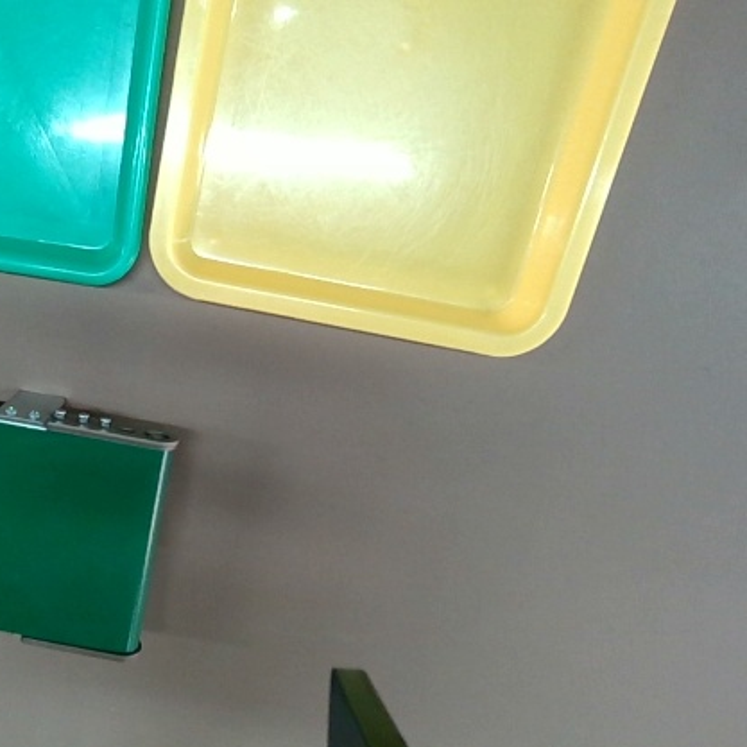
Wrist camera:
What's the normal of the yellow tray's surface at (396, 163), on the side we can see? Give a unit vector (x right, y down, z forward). [0.19, 0.21, -0.96]
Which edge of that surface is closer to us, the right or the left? The left edge
